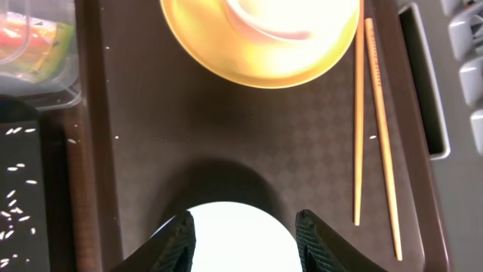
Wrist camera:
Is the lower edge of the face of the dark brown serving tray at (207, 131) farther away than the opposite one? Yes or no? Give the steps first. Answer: Normal (right, down, forward): (0.14, -0.12, -0.98)
Result: No.
